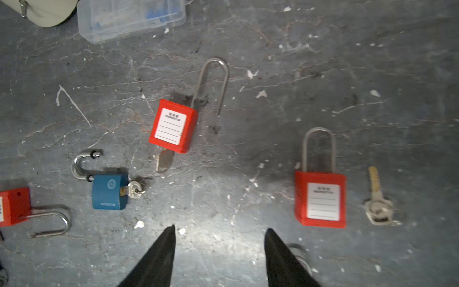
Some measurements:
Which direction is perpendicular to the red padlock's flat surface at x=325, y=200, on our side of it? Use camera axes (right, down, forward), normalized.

[-0.07, -0.03, -1.00]

